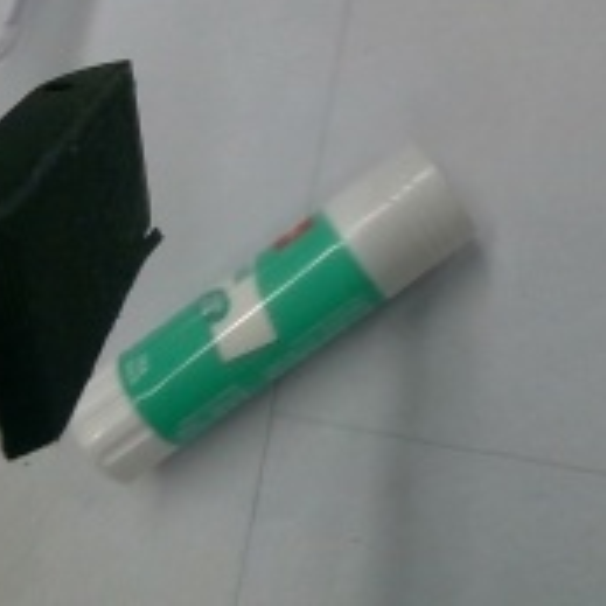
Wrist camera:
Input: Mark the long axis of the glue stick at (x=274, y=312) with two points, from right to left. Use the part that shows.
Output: (x=445, y=179) and (x=87, y=457)
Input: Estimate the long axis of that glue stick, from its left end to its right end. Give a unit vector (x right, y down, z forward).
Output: x=0.78, y=-0.60, z=-0.15
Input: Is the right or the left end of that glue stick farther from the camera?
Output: Left
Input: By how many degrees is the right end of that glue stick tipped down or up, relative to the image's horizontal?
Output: Up by 38°
